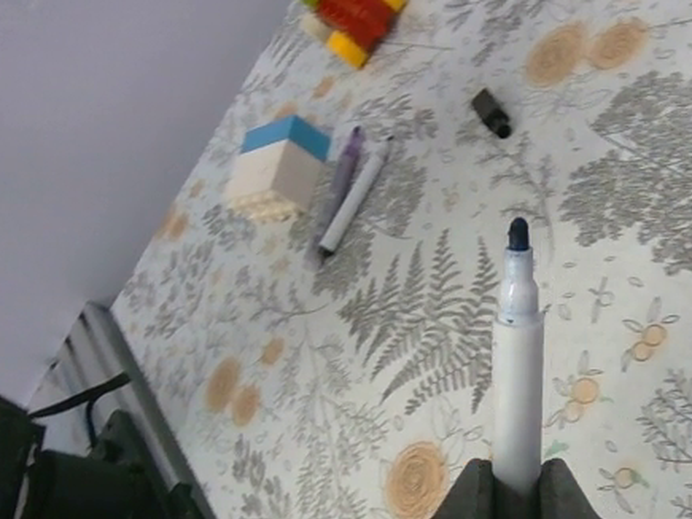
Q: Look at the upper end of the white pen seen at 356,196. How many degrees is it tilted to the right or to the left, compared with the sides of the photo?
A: 30° to the right
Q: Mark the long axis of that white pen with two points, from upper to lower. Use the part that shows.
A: 390,136 and 322,255
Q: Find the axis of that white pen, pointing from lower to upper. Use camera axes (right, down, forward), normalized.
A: (0.50, -0.86, 0.03)
